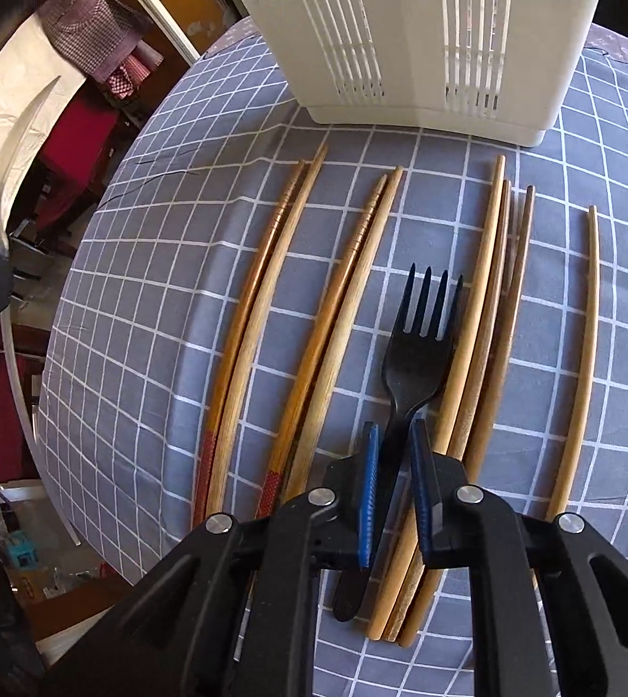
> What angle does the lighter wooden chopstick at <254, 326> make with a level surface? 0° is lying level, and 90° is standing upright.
0 degrees
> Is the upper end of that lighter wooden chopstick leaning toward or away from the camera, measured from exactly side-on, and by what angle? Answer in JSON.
{"direction": "away", "degrees": 4}
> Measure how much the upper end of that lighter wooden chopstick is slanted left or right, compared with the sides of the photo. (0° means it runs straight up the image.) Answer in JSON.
{"direction": "right", "degrees": 17}
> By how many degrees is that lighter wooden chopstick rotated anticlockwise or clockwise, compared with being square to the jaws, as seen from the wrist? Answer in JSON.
{"direction": "clockwise", "degrees": 16}
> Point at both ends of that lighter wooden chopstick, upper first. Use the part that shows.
<327, 144> and <214, 517>
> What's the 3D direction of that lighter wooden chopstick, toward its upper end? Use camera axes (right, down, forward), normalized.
[0.28, -0.96, 0.03]
